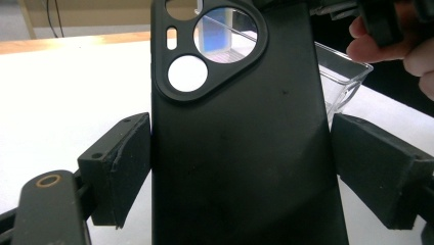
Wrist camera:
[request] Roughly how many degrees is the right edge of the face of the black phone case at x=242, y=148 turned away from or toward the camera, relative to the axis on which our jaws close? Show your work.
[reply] Normal (right, down, forward): (-0.06, -0.20, -0.98)
Line between the fingertips: (1.00, 0.00, 0.00)
Result: 3° toward the camera
